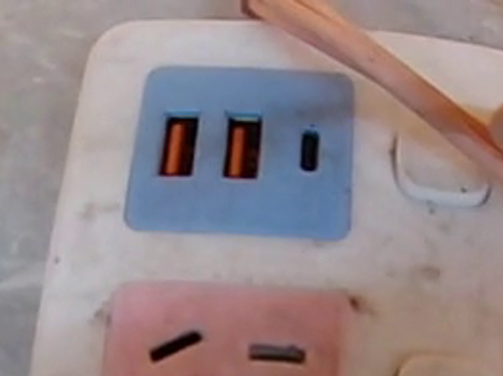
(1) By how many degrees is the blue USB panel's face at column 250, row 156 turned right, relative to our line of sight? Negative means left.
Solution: 2
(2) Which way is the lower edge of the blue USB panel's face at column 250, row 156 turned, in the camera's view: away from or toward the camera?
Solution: toward the camera
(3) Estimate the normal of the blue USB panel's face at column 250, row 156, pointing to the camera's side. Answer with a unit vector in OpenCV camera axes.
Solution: (0.03, -0.47, -0.88)
